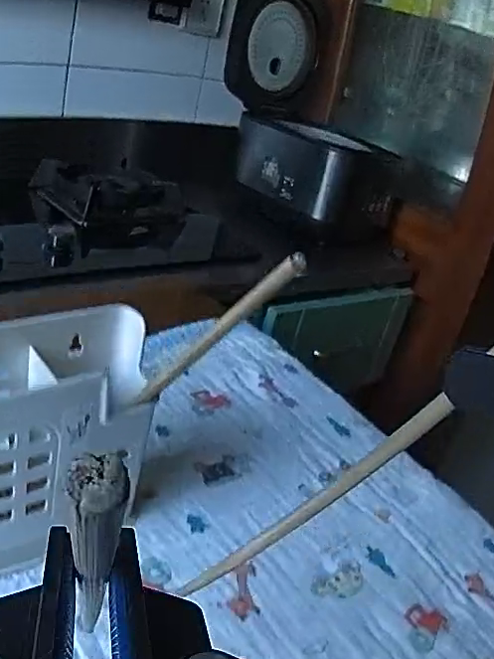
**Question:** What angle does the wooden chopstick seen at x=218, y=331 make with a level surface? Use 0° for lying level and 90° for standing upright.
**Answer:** 59°

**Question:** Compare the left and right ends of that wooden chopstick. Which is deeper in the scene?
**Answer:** left

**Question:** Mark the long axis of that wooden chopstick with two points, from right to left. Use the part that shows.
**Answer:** x=303, y=255 and x=133, y=405

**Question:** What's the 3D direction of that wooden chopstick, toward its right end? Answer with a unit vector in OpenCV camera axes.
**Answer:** (0.68, -0.58, -0.44)

